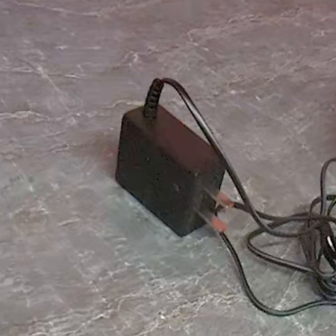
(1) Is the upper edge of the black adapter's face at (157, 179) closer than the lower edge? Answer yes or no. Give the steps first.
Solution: Normal (right, down, forward): (-0.65, 0.26, -0.71)
Result: Yes.
